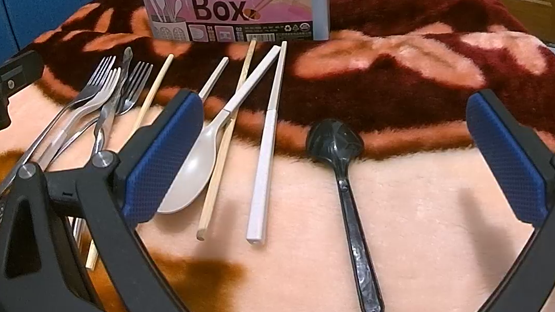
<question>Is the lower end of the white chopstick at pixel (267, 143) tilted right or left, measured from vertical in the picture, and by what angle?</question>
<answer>Left by 8 deg</answer>
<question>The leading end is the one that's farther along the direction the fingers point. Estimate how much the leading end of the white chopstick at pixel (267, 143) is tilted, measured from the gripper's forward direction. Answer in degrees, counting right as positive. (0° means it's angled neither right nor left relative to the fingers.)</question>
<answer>-3</answer>
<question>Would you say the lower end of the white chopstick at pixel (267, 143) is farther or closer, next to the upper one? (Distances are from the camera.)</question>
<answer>Closer</answer>
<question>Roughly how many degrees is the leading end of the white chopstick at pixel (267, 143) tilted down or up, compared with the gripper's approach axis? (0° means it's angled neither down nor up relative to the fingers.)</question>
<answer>Up by 7 deg</answer>
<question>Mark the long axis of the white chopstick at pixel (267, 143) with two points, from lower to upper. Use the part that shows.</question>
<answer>(254, 243) and (284, 41)</answer>
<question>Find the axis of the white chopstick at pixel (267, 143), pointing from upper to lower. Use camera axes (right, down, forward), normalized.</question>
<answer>x=-0.09, y=0.76, z=-0.64</answer>
